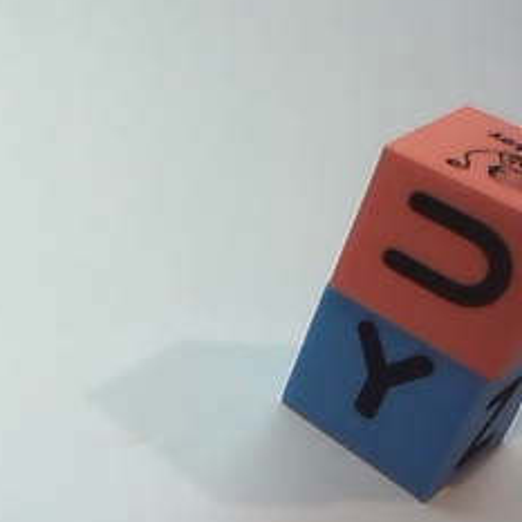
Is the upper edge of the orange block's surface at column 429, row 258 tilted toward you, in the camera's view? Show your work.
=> Normal (right, down, forward): x=-0.56, y=0.31, z=-0.77
Result: Yes
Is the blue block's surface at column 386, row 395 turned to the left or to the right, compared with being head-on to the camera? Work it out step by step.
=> Normal (right, down, forward): x=-0.56, y=0.31, z=-0.77
Result: Left
